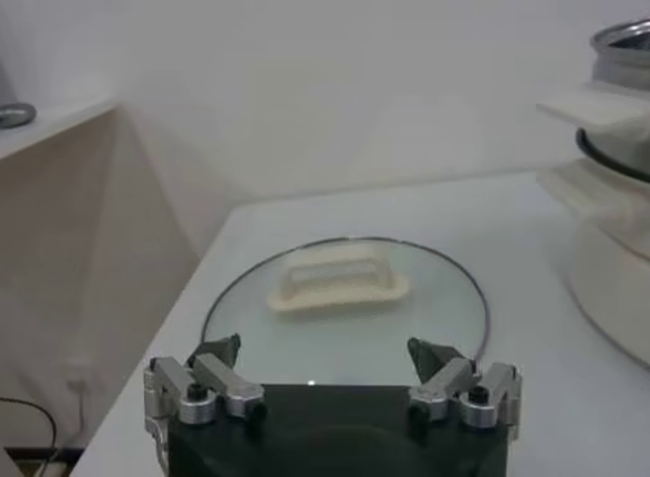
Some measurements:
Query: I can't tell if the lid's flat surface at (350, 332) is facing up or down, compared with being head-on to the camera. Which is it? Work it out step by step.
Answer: Normal (right, down, forward): [-0.14, -0.87, -0.48]
Result: up
